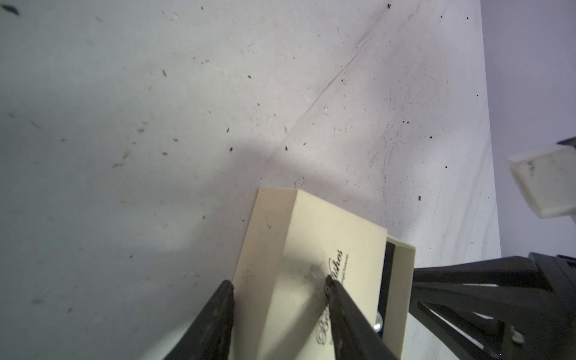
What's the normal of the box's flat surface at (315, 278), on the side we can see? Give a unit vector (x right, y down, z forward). x=0.60, y=-0.03, z=-0.80
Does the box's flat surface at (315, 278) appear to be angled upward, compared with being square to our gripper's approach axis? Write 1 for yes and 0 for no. 1
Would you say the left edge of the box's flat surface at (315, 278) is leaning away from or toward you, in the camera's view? Toward
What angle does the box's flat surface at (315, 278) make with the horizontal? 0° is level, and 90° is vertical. 1°
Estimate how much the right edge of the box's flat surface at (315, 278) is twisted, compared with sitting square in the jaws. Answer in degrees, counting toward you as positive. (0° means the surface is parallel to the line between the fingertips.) -36
